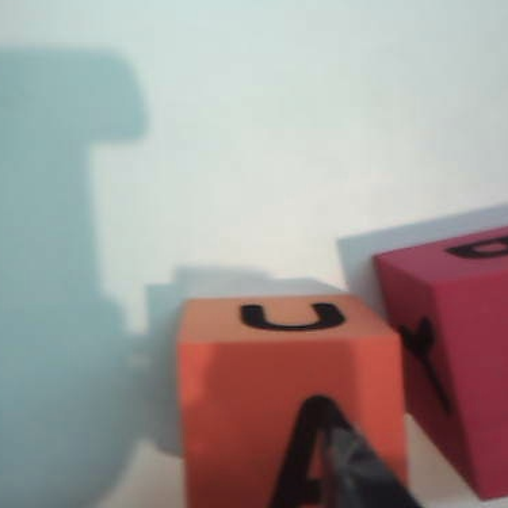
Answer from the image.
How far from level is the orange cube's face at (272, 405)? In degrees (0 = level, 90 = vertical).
2°
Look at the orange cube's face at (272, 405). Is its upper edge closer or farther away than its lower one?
closer
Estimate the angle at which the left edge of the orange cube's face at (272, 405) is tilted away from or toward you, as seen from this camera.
toward me by 4°
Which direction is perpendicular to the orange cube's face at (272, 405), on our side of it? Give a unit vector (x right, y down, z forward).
[0.04, 0.12, -0.99]
